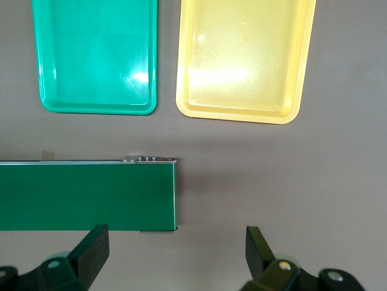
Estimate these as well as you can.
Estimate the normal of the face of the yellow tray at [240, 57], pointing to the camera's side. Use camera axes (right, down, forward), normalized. [-0.02, 0.18, -0.98]
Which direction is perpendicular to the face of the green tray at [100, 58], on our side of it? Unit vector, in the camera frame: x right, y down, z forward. [-0.02, 0.16, -0.99]
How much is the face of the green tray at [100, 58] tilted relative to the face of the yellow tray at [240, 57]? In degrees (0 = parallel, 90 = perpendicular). 1°
